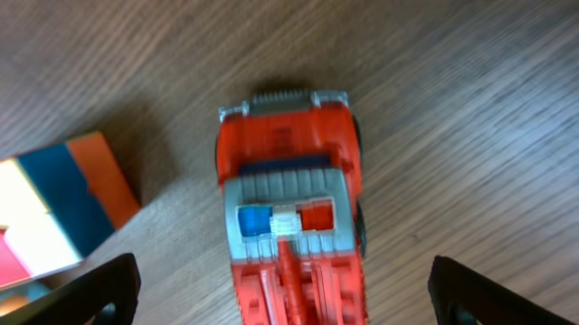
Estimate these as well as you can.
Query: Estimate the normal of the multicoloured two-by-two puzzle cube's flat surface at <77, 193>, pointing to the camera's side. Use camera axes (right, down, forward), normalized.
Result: [0.95, -0.29, -0.13]
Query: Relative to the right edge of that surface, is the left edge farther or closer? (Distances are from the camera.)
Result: Closer
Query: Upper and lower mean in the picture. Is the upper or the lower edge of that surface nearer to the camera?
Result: The lower edge
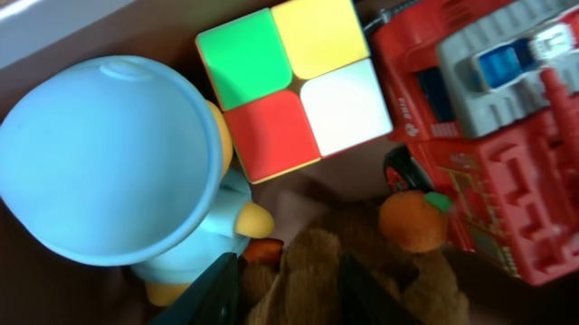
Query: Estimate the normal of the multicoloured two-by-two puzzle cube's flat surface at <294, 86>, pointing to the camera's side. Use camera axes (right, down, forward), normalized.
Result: [0.01, 0.11, -0.99]
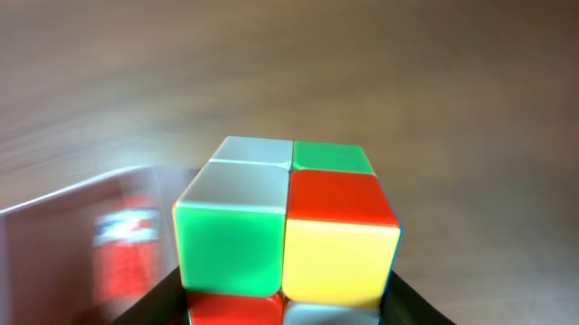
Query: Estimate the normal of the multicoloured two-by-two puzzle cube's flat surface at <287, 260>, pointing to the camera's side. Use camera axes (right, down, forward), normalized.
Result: [-0.06, 0.38, -0.92]
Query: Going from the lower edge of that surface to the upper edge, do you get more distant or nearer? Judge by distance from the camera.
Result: Nearer
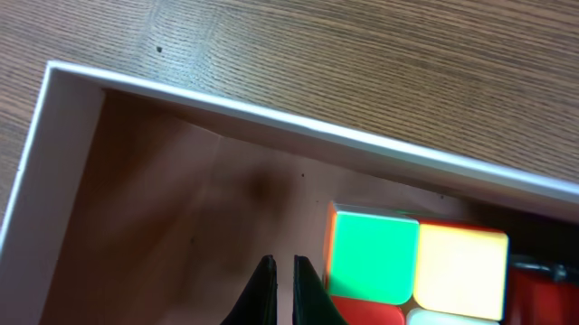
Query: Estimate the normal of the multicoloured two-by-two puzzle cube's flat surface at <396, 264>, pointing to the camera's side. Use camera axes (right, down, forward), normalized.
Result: [-0.03, -0.06, -1.00]
